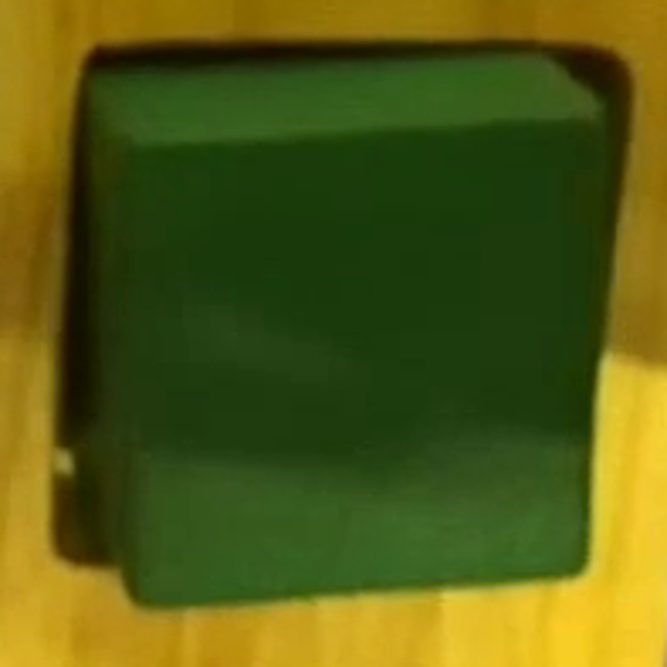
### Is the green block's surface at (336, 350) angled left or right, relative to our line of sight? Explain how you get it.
Normal (right, down, forward): [0.30, 0.39, -0.87]
Result: Right

